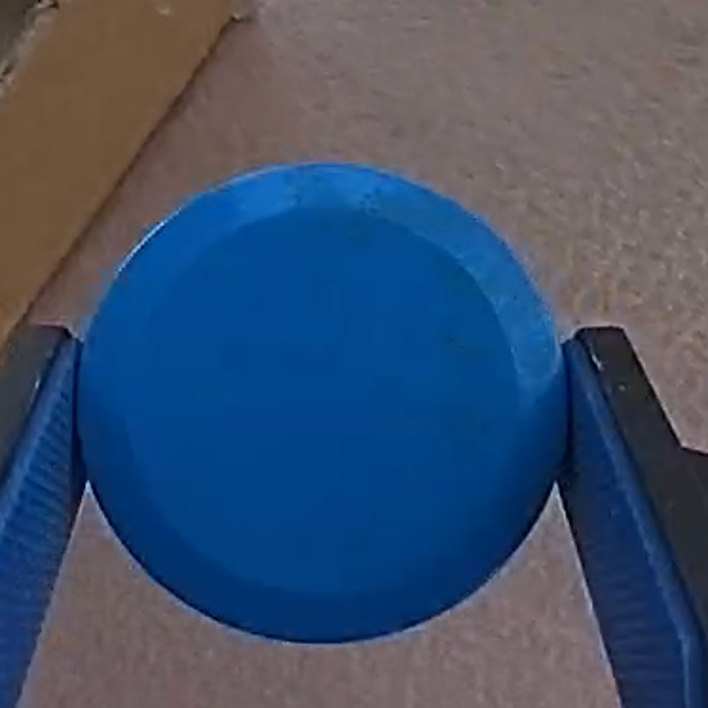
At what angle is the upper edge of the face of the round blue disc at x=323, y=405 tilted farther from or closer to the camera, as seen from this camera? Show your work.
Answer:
Normal (right, down, forward): [0.00, 0.00, -1.00]
Result: Closer by 3°
